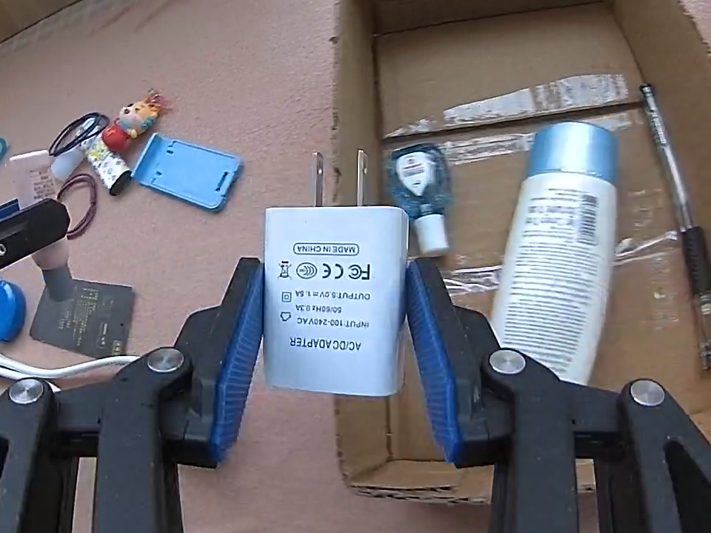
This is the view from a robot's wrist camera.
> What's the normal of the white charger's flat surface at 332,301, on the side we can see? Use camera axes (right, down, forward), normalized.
x=-0.16, y=0.04, z=-0.99
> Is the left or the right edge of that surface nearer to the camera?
right
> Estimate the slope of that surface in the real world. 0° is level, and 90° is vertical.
19°
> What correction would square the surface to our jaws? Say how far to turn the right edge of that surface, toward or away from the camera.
turn it away from the camera by 12°
